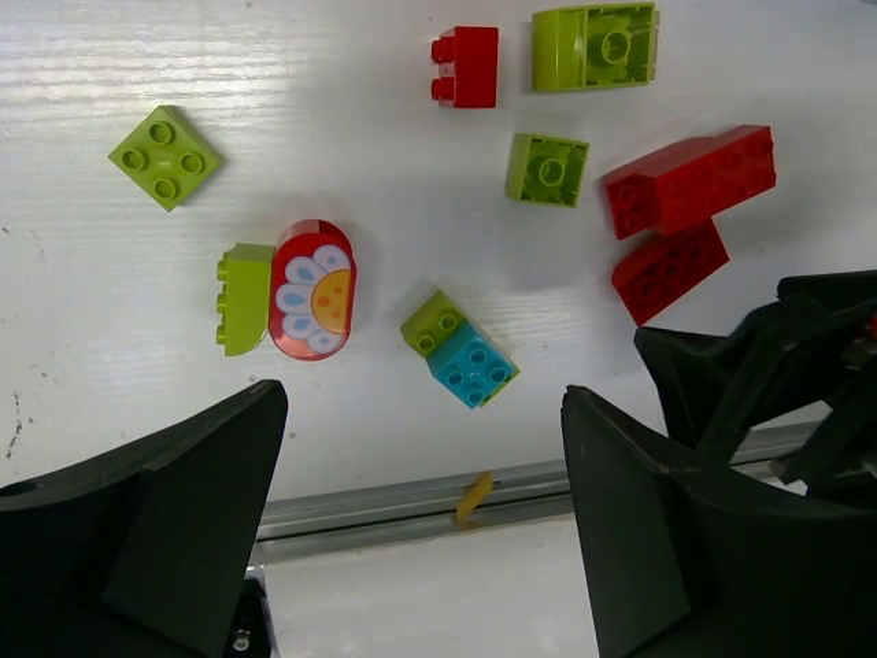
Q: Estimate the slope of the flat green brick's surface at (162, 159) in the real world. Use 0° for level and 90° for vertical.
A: 3 deg
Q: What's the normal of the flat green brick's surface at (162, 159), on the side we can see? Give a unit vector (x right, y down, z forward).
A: (0.25, 0.37, -0.90)
